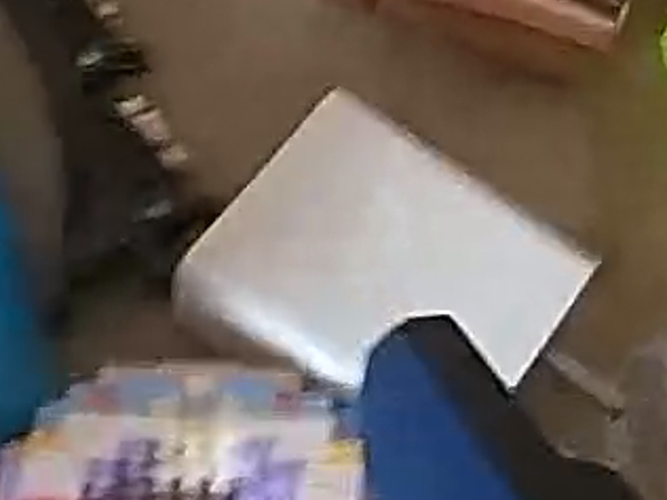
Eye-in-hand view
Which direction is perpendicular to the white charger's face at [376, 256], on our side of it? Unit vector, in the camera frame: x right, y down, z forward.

x=0.11, y=-0.43, z=-0.90

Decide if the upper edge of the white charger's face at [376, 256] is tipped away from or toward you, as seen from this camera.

Away.

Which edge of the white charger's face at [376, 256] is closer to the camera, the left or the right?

Left.

